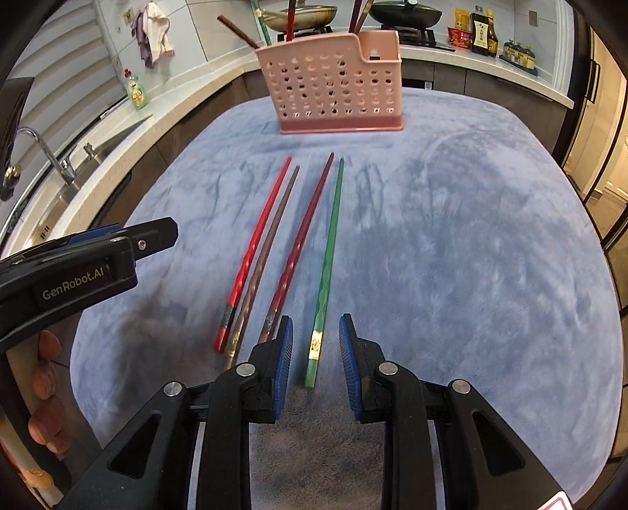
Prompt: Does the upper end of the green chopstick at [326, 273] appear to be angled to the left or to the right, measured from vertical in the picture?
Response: To the right.

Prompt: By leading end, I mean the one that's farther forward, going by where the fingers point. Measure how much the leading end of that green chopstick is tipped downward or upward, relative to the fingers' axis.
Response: Upward by 43 degrees.

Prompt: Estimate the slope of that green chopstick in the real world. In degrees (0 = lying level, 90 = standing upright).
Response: 1 degree.

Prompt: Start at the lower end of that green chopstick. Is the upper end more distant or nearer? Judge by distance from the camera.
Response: More distant.

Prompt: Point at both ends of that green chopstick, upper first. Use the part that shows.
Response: [342, 158] and [309, 388]

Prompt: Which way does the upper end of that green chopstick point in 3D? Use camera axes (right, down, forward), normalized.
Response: [0.15, -0.82, 0.55]

